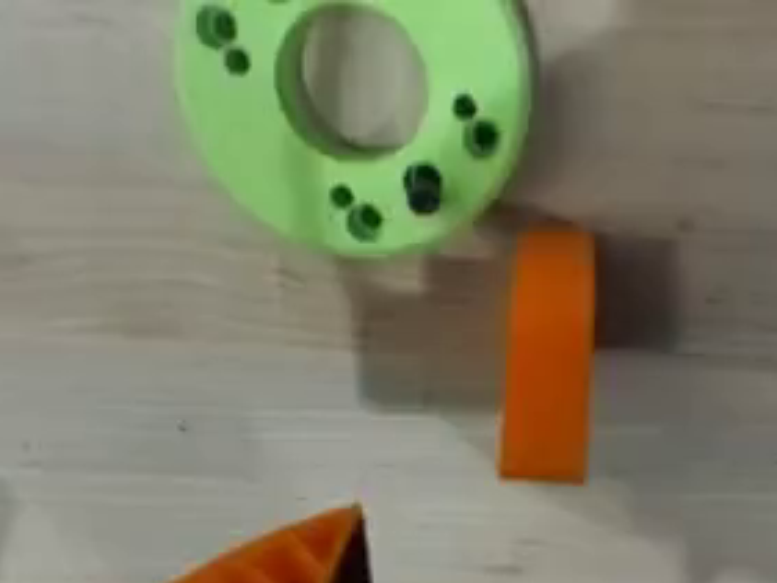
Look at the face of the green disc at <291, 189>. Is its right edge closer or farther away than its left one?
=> Closer.
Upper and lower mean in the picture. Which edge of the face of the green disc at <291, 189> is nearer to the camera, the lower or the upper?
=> Upper.
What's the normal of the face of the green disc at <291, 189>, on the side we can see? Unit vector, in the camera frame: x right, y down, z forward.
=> x=-0.17, y=0.25, z=-0.95
